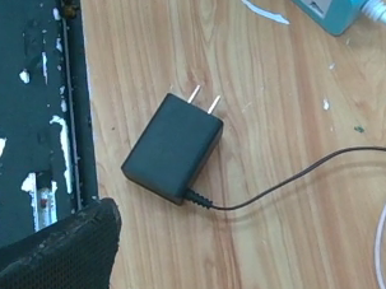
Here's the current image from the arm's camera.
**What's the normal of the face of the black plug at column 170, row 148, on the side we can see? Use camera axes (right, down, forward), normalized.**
x=-0.01, y=-0.28, z=-0.96

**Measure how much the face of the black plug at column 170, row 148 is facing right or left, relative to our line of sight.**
Left by 3 degrees

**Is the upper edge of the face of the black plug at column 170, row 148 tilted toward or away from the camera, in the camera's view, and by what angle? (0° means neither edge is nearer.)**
Away by 16 degrees

